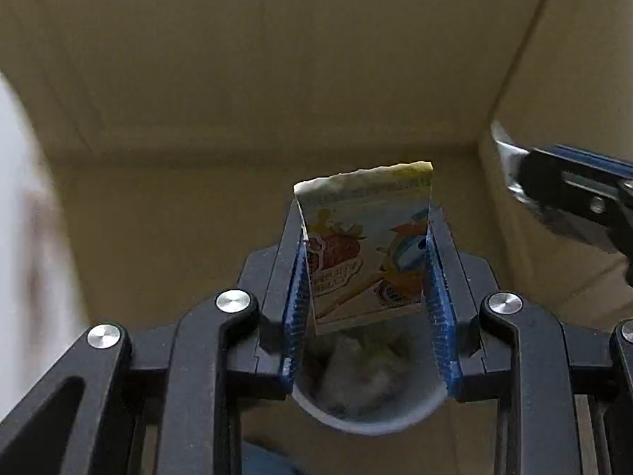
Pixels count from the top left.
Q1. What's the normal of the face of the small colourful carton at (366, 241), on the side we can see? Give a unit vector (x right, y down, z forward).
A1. x=0.12, y=0.60, z=-0.79

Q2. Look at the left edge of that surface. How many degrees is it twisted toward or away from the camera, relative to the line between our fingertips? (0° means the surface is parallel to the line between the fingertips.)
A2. Toward the camera by 11°.

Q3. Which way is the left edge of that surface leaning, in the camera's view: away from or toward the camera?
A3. Toward the camera.

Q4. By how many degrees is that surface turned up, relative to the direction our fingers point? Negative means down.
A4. -5

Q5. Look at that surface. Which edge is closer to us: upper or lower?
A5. The upper edge.

